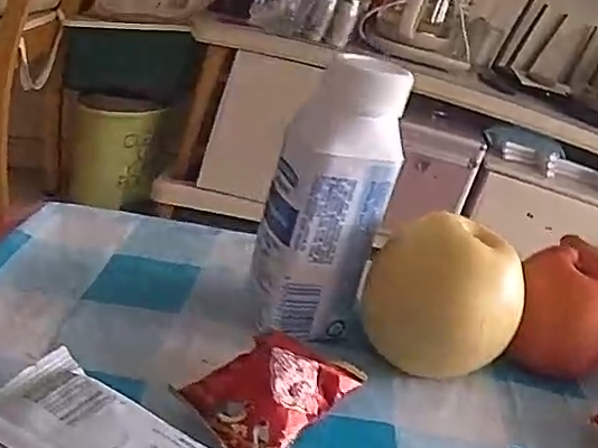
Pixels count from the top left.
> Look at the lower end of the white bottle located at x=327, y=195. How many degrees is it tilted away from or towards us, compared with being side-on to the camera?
away from us by 15 degrees
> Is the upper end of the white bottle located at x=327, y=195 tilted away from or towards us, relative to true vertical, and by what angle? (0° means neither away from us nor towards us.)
away from us by 5 degrees
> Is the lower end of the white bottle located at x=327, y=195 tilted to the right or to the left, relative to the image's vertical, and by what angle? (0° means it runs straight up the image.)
to the left by 16 degrees
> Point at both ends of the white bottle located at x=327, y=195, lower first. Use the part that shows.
x=291, y=336 and x=373, y=57
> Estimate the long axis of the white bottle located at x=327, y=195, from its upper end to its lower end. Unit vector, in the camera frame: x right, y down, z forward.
x=-0.21, y=0.93, z=0.29
